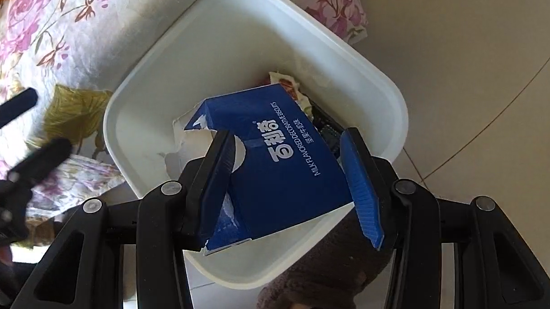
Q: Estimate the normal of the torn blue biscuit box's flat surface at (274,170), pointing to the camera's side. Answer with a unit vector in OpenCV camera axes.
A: x=0.04, y=-0.42, z=-0.91
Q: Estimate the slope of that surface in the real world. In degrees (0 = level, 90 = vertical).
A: 29°.
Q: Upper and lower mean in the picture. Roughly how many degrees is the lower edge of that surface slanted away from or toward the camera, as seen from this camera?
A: 21° toward.
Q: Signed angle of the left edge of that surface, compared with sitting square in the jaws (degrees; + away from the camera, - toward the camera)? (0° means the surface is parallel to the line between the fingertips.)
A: -4
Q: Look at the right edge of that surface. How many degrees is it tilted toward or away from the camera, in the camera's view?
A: 2° away.
